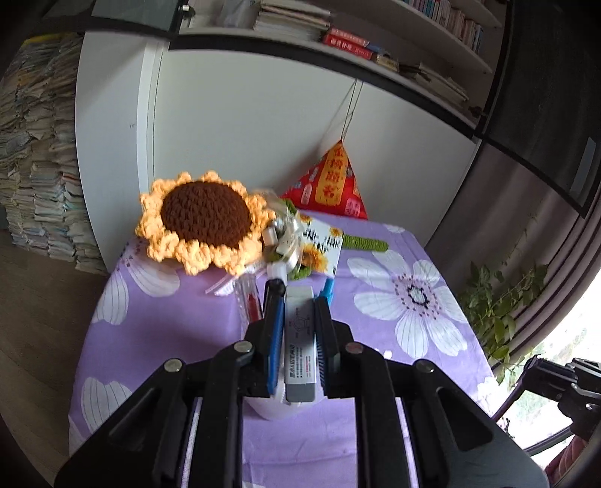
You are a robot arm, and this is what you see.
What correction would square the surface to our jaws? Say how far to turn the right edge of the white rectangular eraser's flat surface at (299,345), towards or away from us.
Turn it towards us by 2 degrees
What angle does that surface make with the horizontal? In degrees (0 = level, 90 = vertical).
24 degrees
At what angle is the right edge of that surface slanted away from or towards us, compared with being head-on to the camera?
Away by 2 degrees
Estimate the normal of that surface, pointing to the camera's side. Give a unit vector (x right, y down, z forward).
[0.04, -0.51, -0.86]
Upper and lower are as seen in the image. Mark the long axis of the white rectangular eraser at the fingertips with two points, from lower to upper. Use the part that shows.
(300,402) and (299,286)
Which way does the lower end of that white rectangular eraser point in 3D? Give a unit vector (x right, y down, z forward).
[0.01, 0.86, -0.50]
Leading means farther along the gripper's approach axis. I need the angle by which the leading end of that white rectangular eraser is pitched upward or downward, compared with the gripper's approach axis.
Up by 45 degrees
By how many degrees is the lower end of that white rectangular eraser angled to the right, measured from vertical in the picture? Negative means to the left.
1
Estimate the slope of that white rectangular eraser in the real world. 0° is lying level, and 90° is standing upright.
20 degrees
